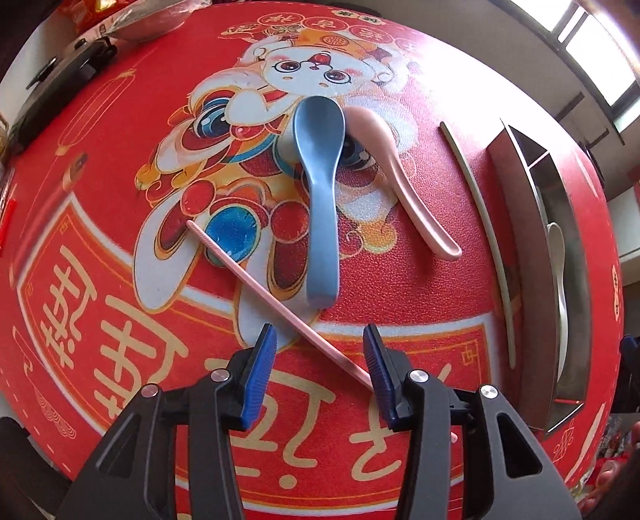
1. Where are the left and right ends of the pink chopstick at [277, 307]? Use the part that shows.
[187, 220] and [375, 386]
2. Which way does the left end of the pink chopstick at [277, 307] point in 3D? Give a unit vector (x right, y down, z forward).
[-0.76, -0.65, 0.07]
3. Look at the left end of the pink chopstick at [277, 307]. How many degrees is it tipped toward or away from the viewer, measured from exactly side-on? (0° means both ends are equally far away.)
Away from the viewer by 6 degrees
